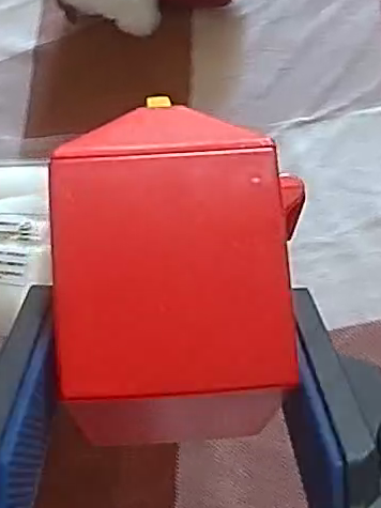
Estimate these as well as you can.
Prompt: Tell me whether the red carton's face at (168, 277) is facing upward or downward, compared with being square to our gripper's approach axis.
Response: Up.

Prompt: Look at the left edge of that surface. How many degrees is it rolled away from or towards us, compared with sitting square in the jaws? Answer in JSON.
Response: {"direction": "away", "degrees": 1}

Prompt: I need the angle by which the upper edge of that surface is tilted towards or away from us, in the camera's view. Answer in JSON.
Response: {"direction": "away", "degrees": 7}

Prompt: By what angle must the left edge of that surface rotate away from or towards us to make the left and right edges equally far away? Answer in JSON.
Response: {"turn": "none", "degrees": 0}

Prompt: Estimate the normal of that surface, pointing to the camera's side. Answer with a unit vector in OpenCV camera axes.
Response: (0.02, -0.15, -0.99)

